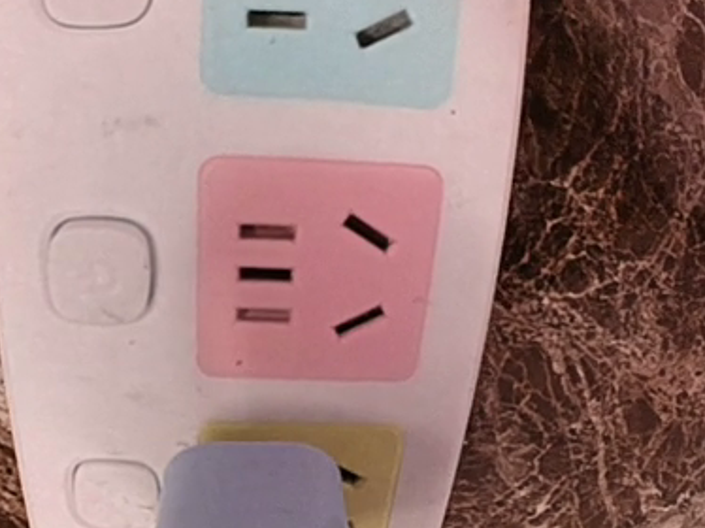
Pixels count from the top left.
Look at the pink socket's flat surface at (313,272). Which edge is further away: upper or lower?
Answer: Lower
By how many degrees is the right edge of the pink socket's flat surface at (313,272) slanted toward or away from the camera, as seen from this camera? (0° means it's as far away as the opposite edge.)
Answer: Away by 4 deg
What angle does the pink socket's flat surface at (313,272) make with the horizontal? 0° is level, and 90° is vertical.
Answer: 3 deg
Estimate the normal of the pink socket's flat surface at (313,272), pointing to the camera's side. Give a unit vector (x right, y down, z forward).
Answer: [0.13, 0.37, -0.92]
